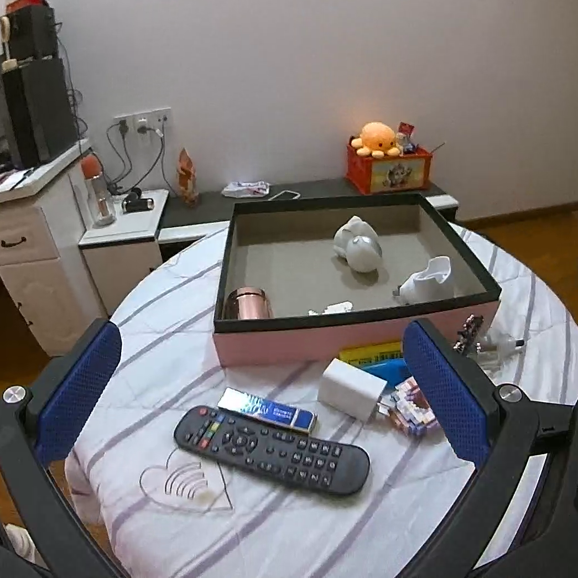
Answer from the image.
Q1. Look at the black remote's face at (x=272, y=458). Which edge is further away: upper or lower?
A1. upper

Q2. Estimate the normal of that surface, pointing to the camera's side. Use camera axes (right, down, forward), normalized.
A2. [-0.07, -0.78, -0.62]

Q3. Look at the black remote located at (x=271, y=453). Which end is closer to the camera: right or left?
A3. right

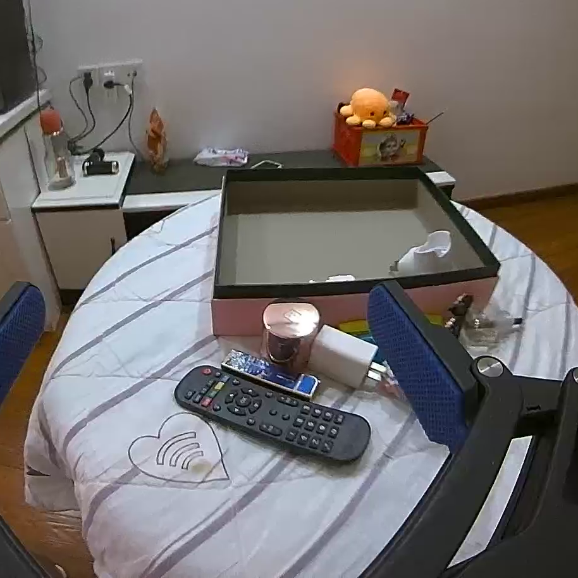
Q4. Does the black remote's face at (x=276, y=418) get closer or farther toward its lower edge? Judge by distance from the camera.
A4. closer

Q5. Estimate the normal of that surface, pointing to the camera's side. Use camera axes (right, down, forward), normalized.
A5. [0.03, -0.77, -0.64]

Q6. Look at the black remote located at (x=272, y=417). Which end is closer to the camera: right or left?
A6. right

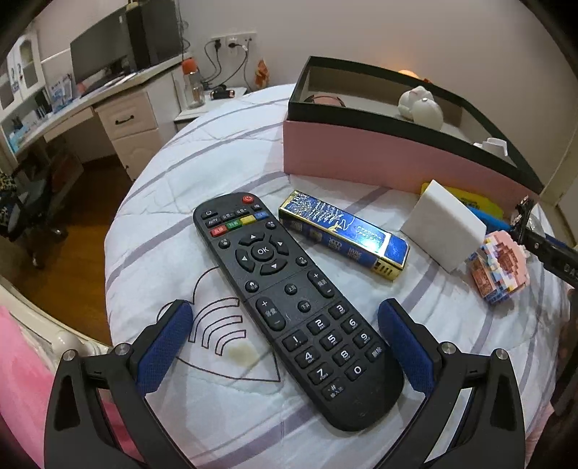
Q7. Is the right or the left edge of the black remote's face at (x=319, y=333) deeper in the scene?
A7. right

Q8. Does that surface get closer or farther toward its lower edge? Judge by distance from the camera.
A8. closer

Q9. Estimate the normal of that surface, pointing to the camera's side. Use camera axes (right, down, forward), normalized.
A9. [0.10, -0.62, -0.78]

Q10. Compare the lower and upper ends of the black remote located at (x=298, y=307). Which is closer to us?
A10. lower

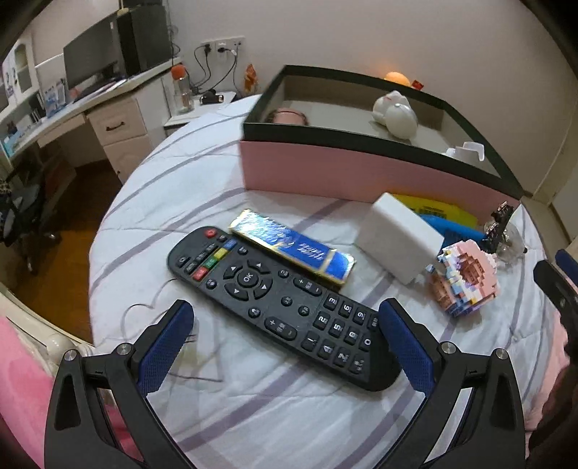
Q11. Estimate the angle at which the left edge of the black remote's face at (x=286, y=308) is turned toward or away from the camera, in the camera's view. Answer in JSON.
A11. {"direction": "none", "degrees": 0}

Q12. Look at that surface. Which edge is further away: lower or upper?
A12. upper

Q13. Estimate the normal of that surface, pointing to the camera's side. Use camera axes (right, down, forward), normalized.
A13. [0.01, -0.60, -0.80]

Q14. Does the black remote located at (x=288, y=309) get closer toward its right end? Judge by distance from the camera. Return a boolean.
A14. true

